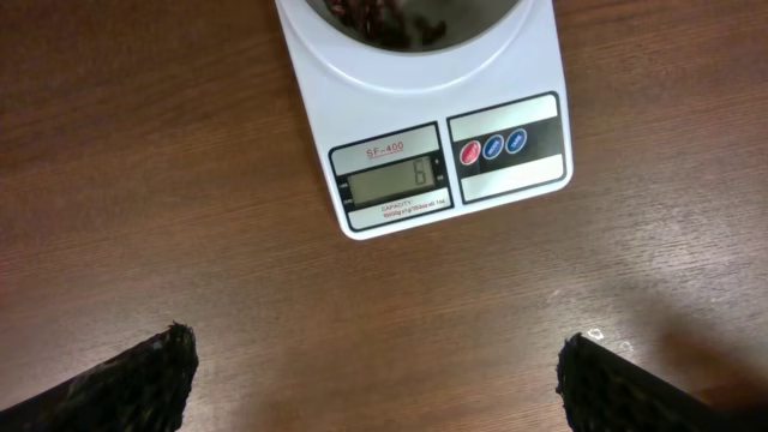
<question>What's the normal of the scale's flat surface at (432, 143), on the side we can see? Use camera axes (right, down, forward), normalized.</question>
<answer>[0.04, 0.29, -0.96]</answer>
